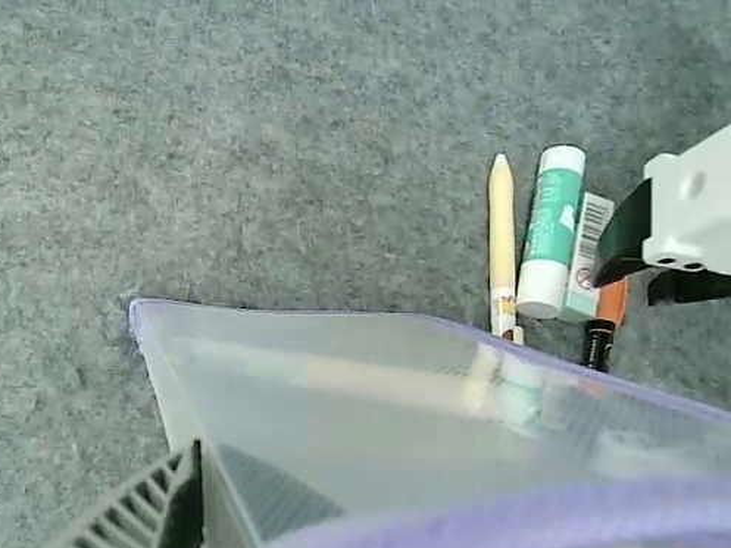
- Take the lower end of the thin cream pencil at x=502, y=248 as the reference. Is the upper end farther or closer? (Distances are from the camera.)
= Farther
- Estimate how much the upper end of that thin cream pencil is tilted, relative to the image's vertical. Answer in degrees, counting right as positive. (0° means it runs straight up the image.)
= -2
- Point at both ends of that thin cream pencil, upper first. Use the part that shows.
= x=499, y=153 and x=504, y=338
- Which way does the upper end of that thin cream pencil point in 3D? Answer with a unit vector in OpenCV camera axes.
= x=0.01, y=-0.94, z=0.35
